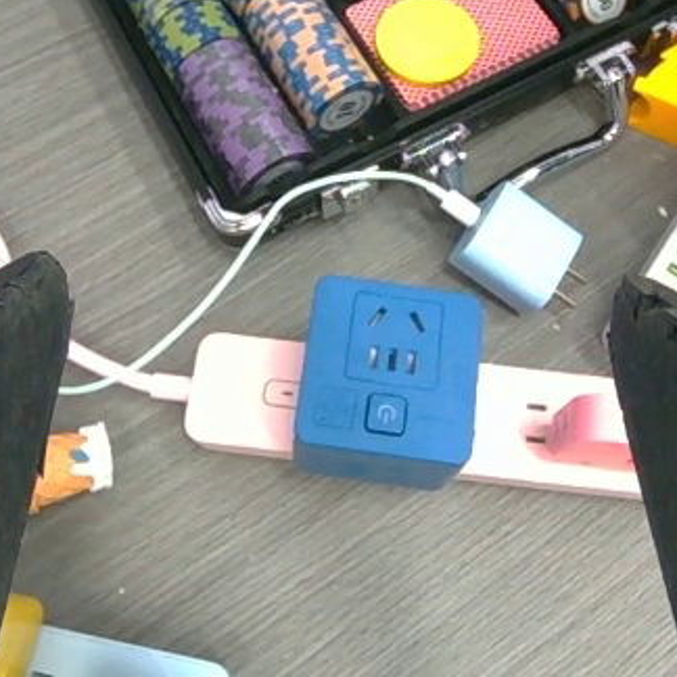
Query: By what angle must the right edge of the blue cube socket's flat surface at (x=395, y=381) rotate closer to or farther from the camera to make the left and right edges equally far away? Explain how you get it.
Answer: Normal (right, down, forward): [0.04, -0.28, -0.96]
Result: turn it closer to the camera by 6°
